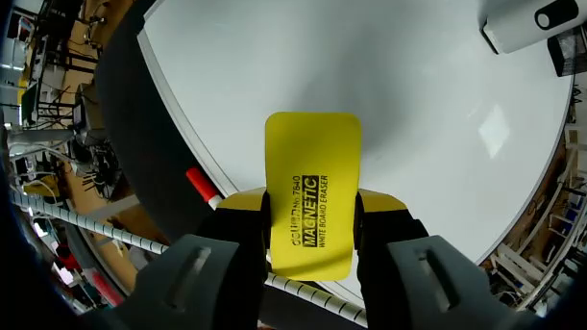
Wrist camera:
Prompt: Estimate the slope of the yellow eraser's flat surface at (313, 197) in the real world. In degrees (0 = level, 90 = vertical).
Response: 4°

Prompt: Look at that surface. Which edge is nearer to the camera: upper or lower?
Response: Upper

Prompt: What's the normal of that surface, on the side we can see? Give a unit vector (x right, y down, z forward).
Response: [-0.10, 0.20, -0.97]

